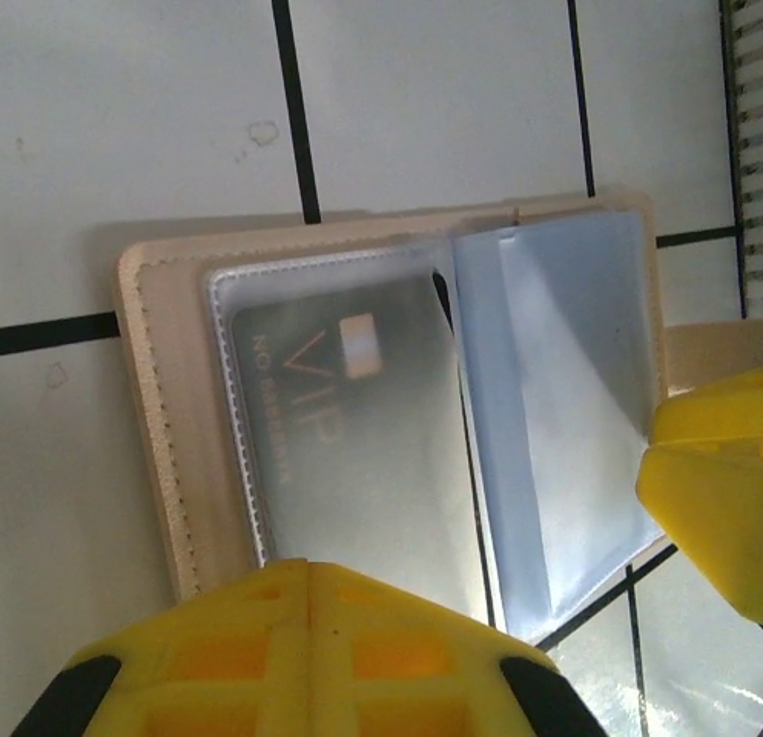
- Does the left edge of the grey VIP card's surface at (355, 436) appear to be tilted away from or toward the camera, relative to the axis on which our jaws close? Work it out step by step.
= Normal (right, down, forward): x=0.67, y=-0.02, z=-0.74
Line between the fingertips: x=0.99, y=0.00, z=0.14
Result: Toward
